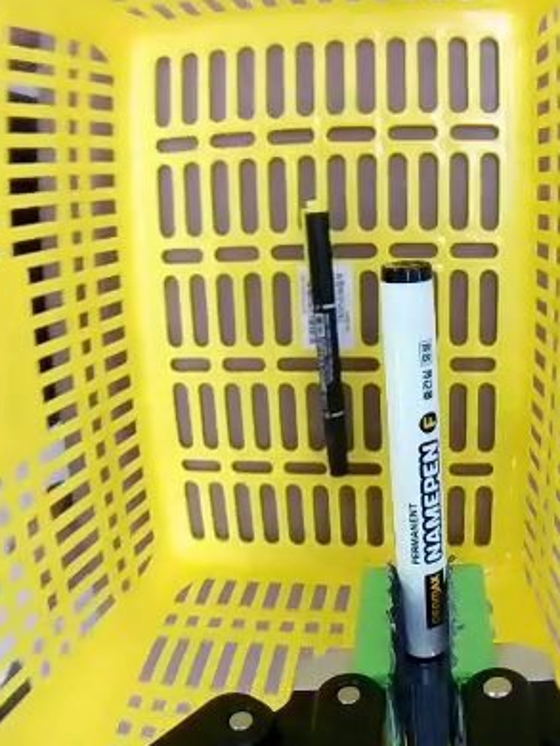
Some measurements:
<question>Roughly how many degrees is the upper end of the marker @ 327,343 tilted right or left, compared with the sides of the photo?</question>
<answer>left by 5 deg</answer>
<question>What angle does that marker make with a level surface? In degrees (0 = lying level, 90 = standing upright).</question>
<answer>2 deg</answer>
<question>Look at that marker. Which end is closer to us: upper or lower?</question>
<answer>the upper end</answer>
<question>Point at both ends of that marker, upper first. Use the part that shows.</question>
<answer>317,210 and 339,475</answer>
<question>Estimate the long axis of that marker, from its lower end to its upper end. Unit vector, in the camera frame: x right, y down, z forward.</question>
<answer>(-0.10, -0.96, -0.28)</answer>
